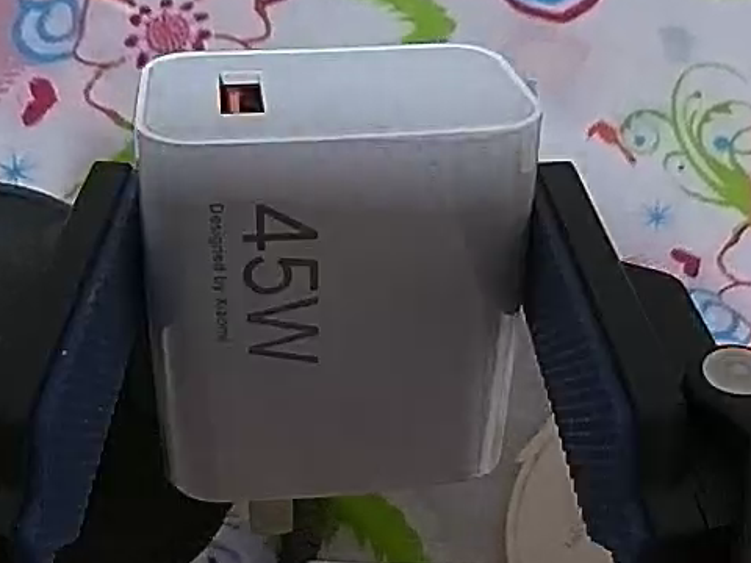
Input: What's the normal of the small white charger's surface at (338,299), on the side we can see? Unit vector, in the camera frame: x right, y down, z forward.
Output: [0.14, 0.52, -0.84]
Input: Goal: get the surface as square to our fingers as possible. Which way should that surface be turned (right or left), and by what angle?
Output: Turn it left by 5 degrees
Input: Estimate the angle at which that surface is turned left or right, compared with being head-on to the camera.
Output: Right by 7 degrees
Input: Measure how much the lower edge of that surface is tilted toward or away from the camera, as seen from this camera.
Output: Away from the camera by 33 degrees
